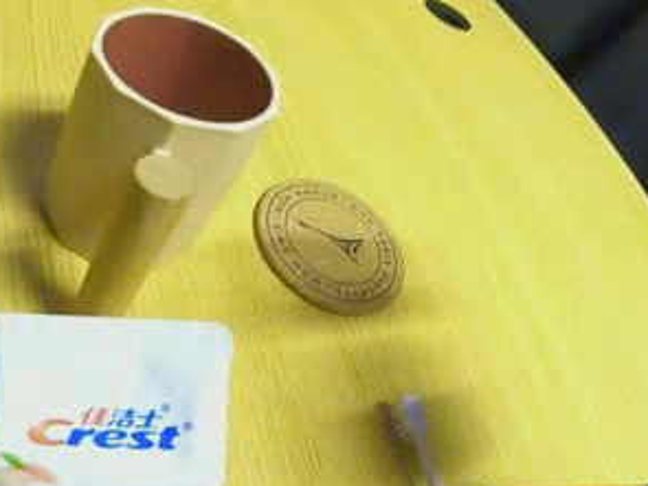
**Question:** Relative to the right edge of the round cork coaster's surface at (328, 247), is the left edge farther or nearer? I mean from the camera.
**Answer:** nearer

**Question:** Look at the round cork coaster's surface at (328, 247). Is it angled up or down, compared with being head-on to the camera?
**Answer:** up

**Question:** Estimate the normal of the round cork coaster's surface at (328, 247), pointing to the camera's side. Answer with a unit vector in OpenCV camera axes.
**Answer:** (0.50, -0.54, -0.68)

